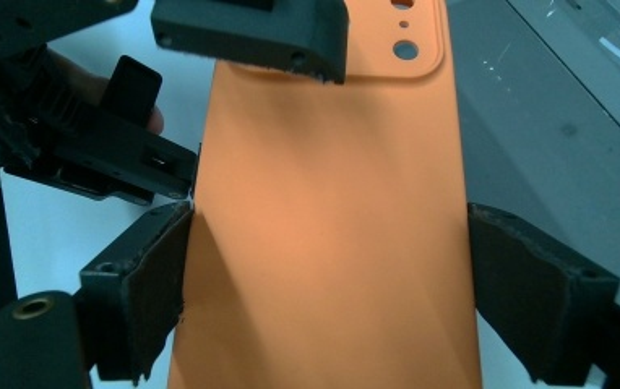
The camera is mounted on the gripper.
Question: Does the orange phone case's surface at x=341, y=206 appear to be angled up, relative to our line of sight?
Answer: Yes.

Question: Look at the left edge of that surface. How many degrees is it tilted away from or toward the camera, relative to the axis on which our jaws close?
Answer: Away from the camera by 3 degrees.

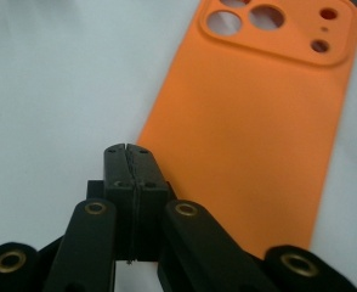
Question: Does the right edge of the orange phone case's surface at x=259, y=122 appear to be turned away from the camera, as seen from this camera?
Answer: Yes.

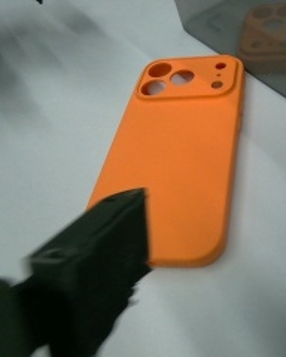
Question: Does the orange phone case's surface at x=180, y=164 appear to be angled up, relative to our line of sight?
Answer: Yes.

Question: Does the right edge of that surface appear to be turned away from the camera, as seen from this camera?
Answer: No.

